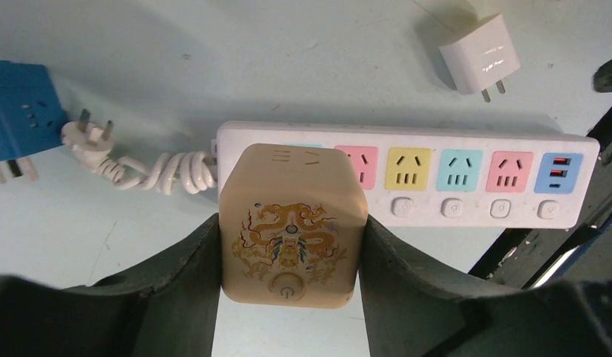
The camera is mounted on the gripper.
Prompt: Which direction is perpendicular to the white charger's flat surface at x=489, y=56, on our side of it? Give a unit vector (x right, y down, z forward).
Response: x=0.08, y=0.30, z=-0.95

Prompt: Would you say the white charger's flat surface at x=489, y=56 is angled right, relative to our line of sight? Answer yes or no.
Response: Yes

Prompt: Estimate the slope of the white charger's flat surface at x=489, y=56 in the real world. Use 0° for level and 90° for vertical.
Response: 1 deg

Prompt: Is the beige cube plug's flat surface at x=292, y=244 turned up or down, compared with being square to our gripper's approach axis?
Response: Up

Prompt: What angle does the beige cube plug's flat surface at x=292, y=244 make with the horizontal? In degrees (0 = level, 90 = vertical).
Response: 5 deg

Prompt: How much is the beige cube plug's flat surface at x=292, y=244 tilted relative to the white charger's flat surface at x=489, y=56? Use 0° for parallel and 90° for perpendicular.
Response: 5 deg

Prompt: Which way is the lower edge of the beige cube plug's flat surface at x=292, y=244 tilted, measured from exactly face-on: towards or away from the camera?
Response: Away from the camera

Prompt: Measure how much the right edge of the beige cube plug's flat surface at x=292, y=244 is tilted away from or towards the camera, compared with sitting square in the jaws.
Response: Towards the camera by 1 deg

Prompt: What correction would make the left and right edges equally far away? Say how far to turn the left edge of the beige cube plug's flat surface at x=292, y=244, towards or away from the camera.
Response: Turn it towards the camera by 2 deg

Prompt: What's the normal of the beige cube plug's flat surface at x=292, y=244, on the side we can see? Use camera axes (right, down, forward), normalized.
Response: x=0.00, y=0.28, z=-0.96

